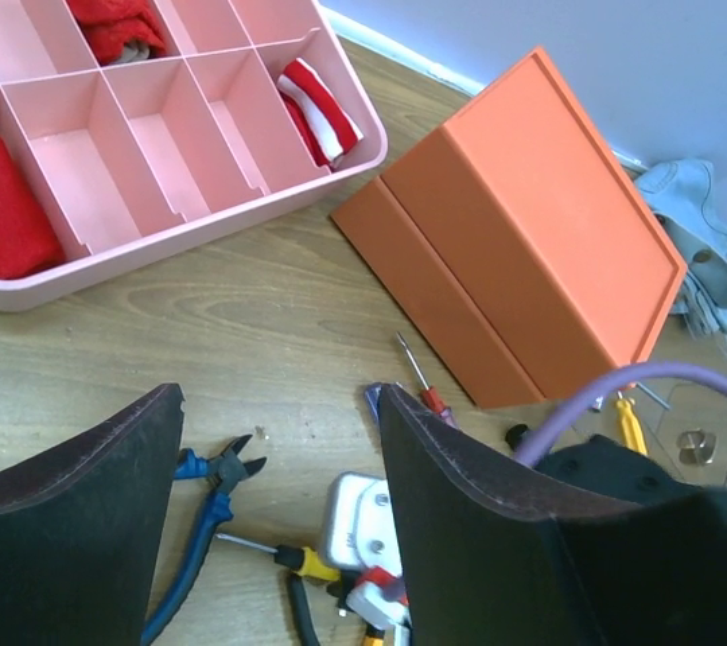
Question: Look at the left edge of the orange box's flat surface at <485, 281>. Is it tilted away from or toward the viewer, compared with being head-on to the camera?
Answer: away from the viewer

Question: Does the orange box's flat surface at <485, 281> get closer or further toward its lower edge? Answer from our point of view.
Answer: further

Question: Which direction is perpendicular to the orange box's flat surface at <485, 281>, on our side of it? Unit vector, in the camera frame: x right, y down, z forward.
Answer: x=-0.55, y=0.59, z=-0.59

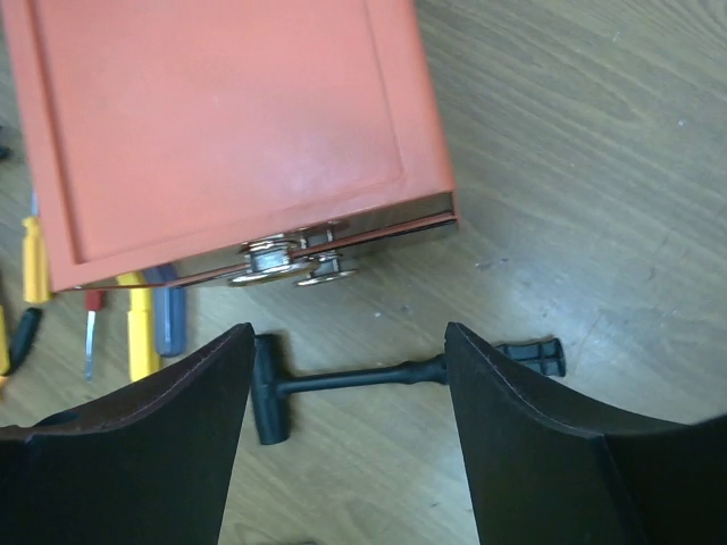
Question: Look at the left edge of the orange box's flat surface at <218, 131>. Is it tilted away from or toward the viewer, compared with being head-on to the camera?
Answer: away from the viewer

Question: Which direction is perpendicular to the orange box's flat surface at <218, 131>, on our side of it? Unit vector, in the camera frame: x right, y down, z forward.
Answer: x=-0.22, y=-0.01, z=-0.98

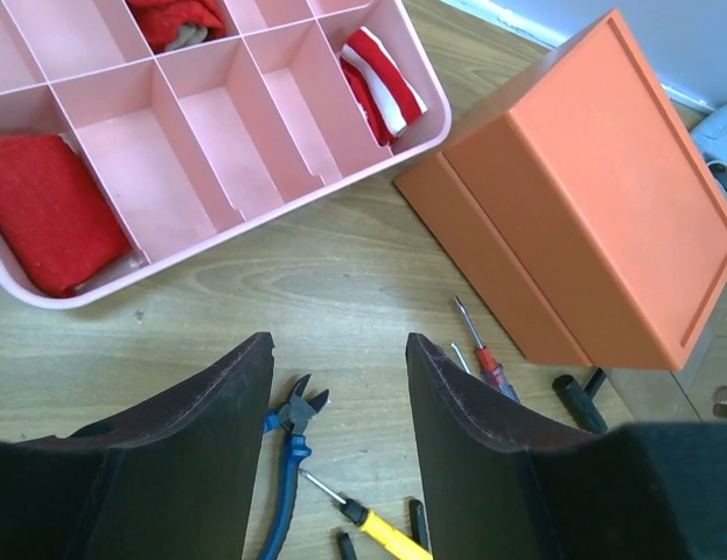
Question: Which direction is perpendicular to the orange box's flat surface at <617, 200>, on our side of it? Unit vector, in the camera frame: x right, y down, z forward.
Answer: x=0.46, y=-0.13, z=-0.88

